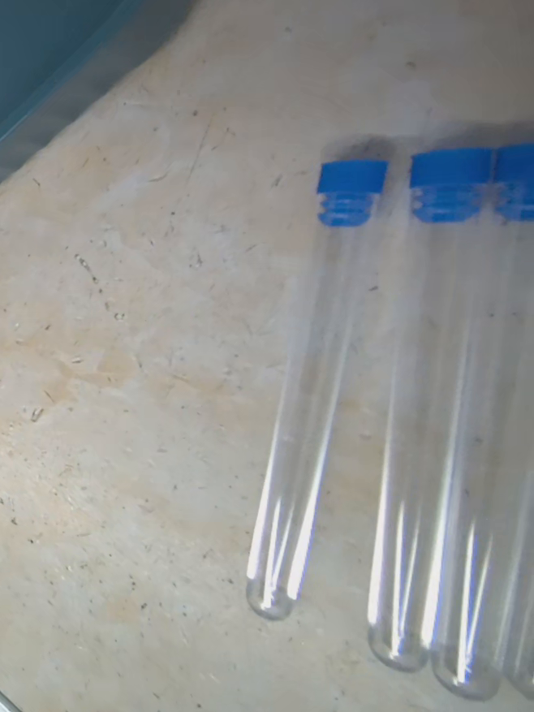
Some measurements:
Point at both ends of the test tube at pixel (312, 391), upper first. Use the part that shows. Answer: (363, 160) and (262, 615)
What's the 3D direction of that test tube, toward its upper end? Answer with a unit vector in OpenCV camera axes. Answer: [0.18, -0.98, -0.12]
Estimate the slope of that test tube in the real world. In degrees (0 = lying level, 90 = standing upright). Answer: 1°
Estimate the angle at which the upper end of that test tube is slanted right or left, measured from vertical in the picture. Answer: 12° right
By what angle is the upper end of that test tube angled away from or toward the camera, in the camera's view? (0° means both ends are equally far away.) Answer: 10° toward
